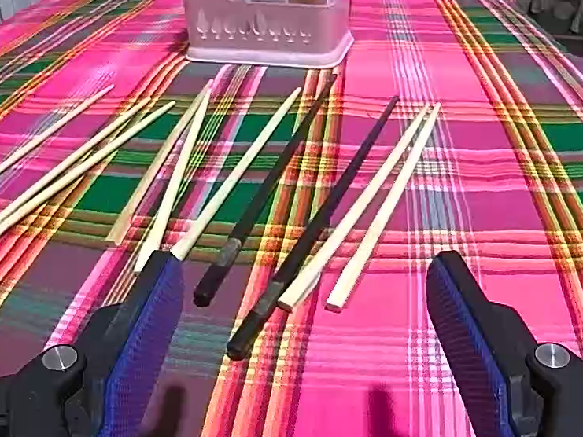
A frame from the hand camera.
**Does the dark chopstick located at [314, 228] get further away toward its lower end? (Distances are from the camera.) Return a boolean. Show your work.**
Ends: lower [229, 358]; upper [396, 96]
Axis, upper to lower (right, down, forward): x=-0.42, y=0.59, z=-0.69
Result: False

